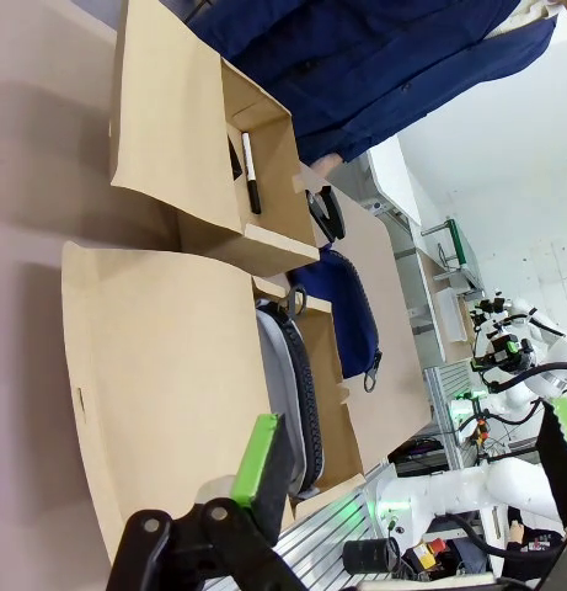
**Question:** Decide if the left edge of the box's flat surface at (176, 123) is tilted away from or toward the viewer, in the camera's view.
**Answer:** toward

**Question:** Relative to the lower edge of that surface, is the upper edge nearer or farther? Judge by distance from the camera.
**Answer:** farther

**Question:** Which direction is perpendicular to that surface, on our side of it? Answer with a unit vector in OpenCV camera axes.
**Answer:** [0.92, -0.22, -0.32]

